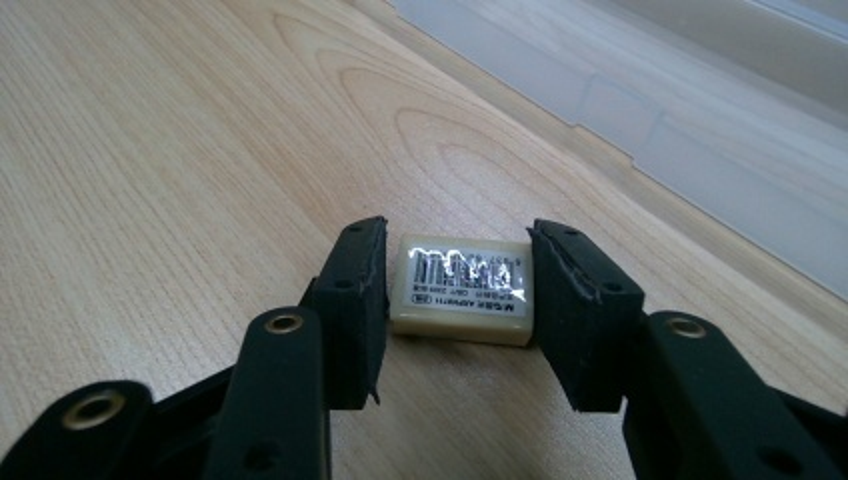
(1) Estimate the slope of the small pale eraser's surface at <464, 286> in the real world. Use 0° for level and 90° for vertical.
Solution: 2°
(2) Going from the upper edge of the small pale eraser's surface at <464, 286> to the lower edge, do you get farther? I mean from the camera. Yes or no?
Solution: no
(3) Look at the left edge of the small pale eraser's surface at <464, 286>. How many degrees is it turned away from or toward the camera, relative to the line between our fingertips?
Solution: 0°
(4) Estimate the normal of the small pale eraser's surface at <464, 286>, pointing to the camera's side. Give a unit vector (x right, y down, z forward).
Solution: [0.00, -0.48, -0.88]
